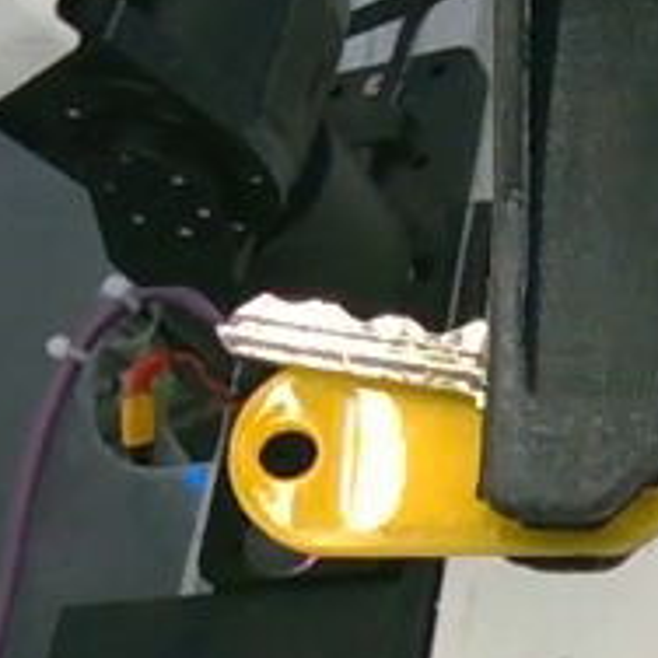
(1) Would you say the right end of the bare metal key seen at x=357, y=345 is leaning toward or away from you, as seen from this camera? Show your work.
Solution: Ends: right x=488, y=368; left x=223, y=320
Axis, left to right (right, down, forward): [0.97, 0.16, -0.19]
Result: Toward.
